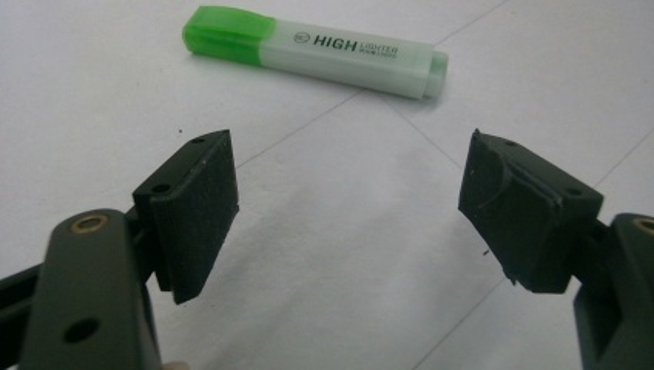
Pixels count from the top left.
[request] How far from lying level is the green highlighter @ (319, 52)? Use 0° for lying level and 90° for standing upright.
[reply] 1°.
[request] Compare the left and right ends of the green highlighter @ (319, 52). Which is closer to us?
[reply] Right.
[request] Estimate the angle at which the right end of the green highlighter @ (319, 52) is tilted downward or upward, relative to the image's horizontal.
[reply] Down by 11°.
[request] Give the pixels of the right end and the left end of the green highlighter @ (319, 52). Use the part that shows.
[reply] (445, 76) and (184, 27)
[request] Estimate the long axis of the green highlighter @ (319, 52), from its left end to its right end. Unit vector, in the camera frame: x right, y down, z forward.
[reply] x=0.96, y=0.24, z=-0.15
